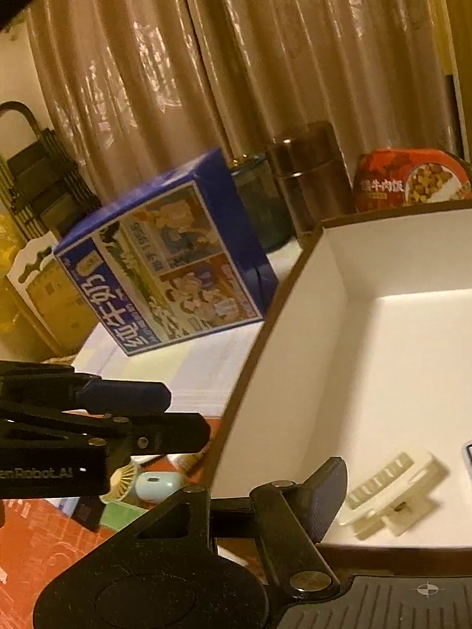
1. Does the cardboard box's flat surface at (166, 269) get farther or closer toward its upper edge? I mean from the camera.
Closer.
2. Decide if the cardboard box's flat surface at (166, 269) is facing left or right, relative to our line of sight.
Left.
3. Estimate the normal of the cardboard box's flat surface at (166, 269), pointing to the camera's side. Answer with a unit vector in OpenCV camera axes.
(-0.24, 0.65, -0.72)
